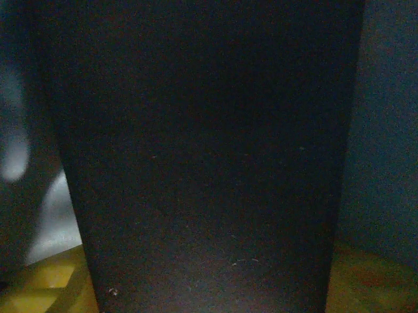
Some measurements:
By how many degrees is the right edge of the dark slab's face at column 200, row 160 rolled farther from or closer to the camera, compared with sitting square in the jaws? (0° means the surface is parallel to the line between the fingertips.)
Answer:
2 deg farther
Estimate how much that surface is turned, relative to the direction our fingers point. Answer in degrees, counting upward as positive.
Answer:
10
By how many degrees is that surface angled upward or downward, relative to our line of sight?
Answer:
16 deg down
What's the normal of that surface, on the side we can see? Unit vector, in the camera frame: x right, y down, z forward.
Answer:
[0.02, 0.26, -0.96]
